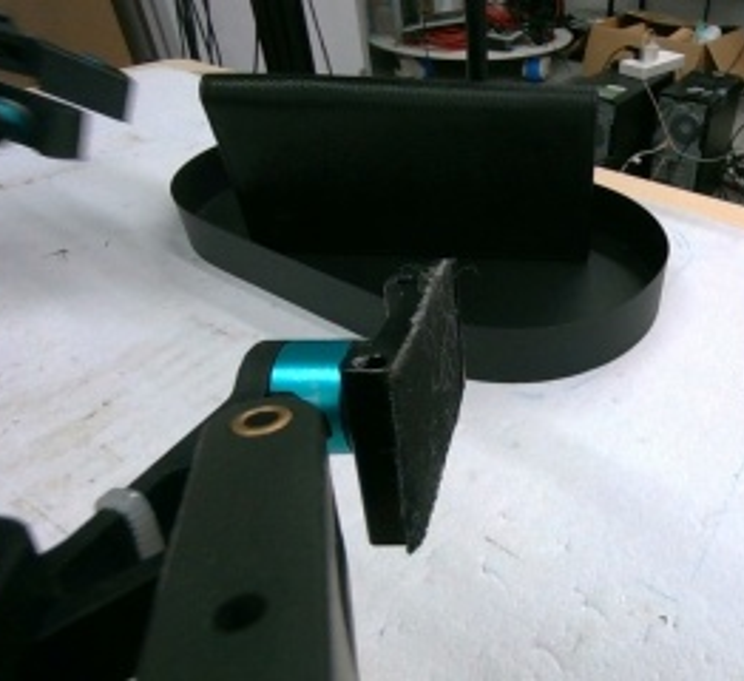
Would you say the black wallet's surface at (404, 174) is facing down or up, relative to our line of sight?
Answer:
down
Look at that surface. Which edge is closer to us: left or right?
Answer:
the right edge
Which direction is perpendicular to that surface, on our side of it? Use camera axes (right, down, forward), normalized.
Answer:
(-0.24, 0.68, -0.70)
